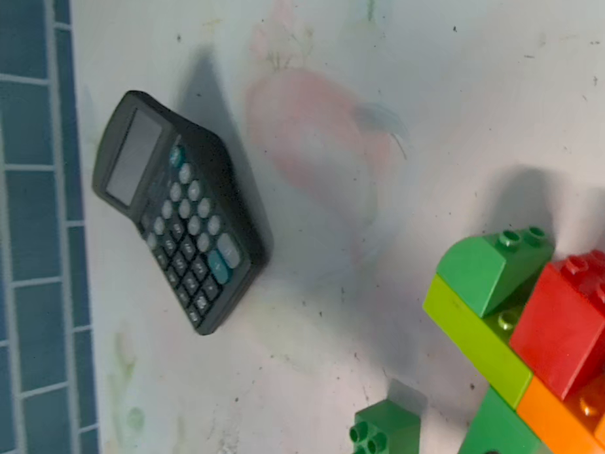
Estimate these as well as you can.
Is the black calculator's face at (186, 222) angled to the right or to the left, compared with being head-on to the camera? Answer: Left
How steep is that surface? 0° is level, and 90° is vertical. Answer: 9°
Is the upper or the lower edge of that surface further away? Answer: Lower
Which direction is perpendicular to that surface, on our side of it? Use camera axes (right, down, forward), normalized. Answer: x=-0.84, y=0.19, z=-0.51
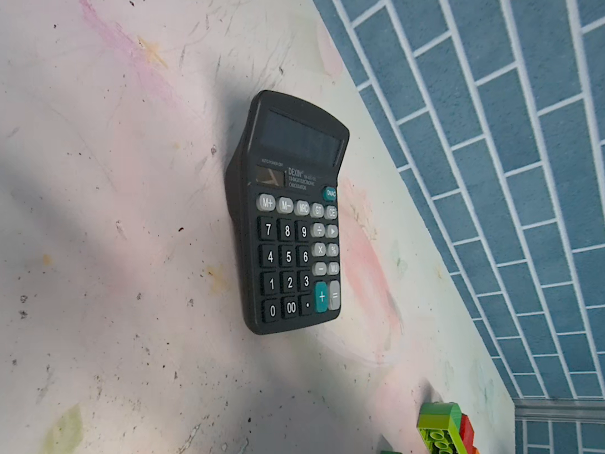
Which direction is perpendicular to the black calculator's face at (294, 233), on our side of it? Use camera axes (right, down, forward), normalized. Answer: x=0.85, y=-0.12, z=-0.52
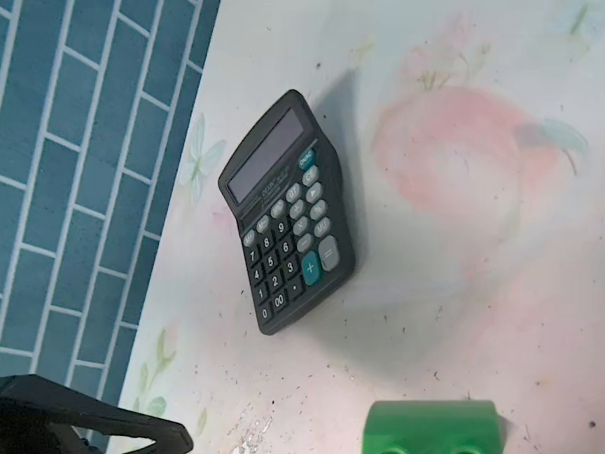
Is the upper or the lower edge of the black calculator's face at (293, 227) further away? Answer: Upper
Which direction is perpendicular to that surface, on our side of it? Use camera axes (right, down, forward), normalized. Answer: x=-0.75, y=-0.24, z=-0.62
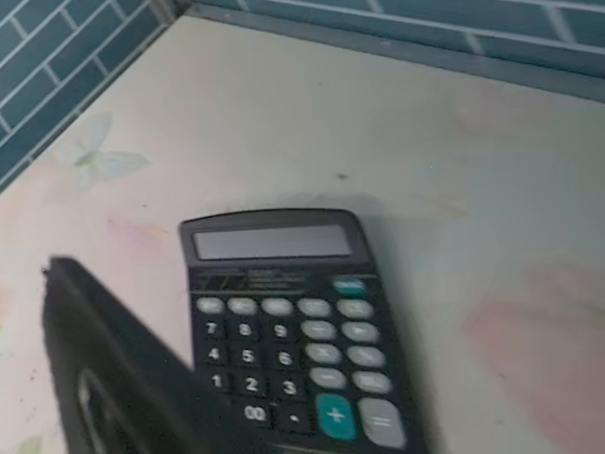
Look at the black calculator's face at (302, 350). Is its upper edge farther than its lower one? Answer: Yes
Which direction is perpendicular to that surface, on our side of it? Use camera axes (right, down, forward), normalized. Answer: x=-0.27, y=-0.49, z=-0.83
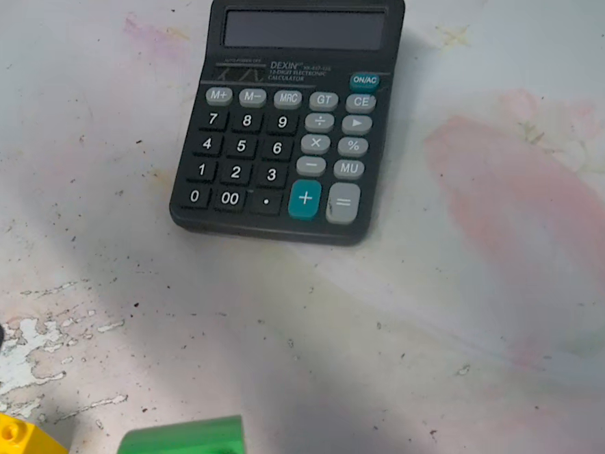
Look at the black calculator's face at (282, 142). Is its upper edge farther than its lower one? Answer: Yes
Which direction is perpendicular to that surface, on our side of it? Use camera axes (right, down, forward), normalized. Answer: x=0.04, y=-0.55, z=-0.84
